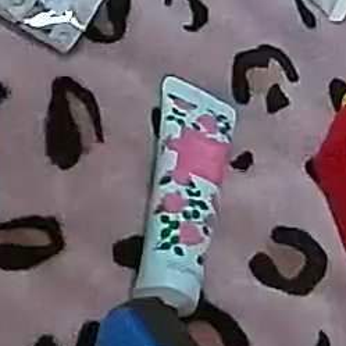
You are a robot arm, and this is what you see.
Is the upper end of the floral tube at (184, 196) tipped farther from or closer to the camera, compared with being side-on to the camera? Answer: Farther
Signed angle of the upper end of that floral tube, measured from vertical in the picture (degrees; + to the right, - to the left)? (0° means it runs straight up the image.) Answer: 10
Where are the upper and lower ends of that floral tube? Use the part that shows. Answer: (201, 80) and (161, 310)
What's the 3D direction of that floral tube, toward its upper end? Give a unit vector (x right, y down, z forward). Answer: x=0.13, y=-0.76, z=0.64
